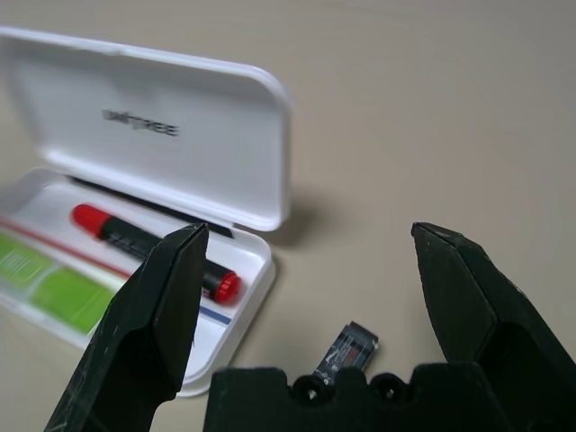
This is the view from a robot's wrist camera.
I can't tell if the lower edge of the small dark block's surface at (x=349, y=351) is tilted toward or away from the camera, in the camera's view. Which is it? Toward the camera.
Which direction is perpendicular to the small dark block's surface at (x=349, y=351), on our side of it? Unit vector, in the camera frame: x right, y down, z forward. (0.02, -0.64, -0.77)
